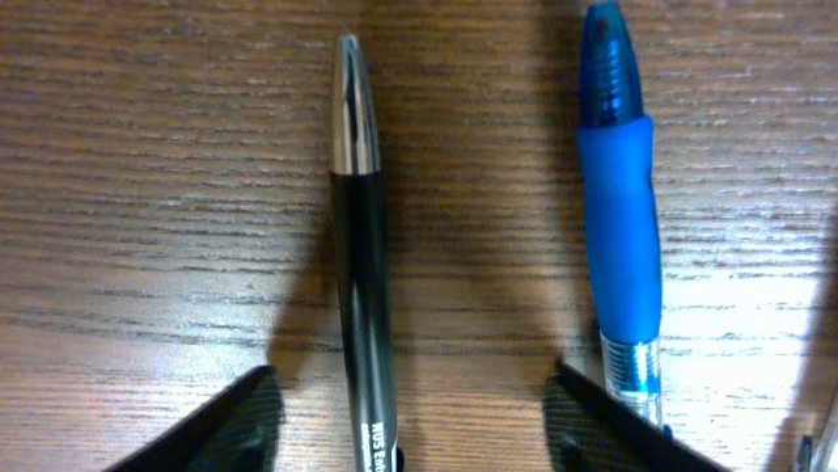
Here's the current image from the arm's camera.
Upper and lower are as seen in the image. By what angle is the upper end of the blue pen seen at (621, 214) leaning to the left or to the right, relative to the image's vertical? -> 5° to the left
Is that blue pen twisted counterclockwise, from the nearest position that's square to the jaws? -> yes
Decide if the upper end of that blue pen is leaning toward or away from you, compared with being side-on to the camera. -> toward me
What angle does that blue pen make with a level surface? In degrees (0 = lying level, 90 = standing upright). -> 5°
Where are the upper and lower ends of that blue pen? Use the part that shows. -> (602, 2) and (638, 423)
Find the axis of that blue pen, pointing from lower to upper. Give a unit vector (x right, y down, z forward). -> x=-0.23, y=-0.92, z=-0.31
